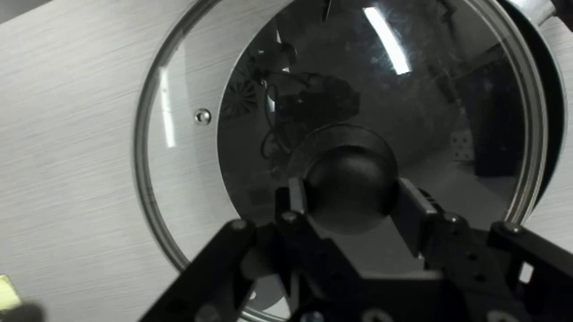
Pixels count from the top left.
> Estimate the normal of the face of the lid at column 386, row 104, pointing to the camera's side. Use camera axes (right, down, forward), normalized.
[-0.06, 0.22, -0.97]
